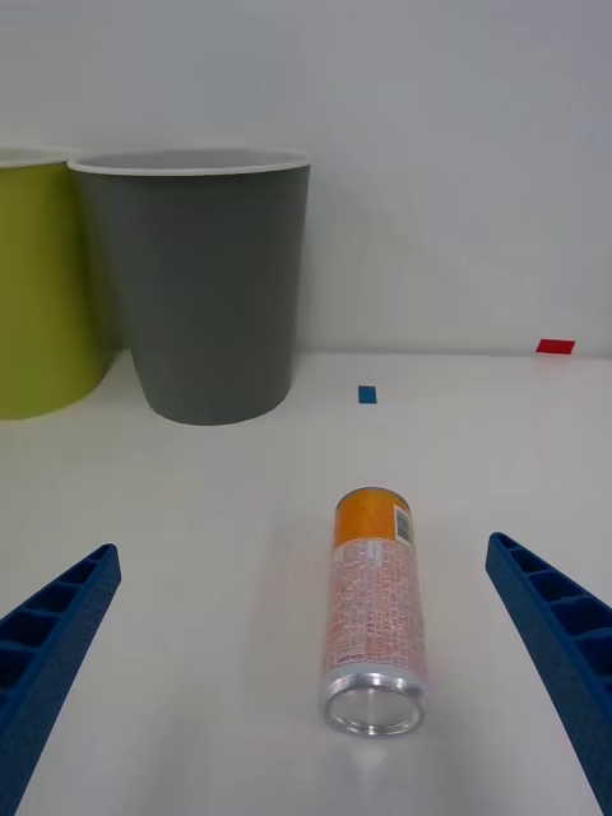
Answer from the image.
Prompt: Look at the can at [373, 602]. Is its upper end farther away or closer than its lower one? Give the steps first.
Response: Ends: upper [370, 487]; lower [377, 735]
Axis, lower to upper (right, down, forward): (0.08, -0.57, 0.82)
Result: Farther away.

